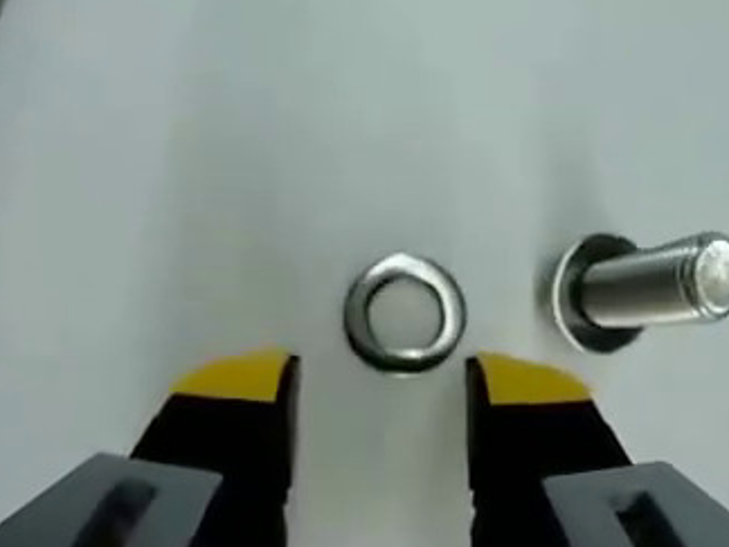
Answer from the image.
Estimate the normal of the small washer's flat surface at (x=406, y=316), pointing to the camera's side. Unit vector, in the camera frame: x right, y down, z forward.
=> [0.02, -0.07, -1.00]
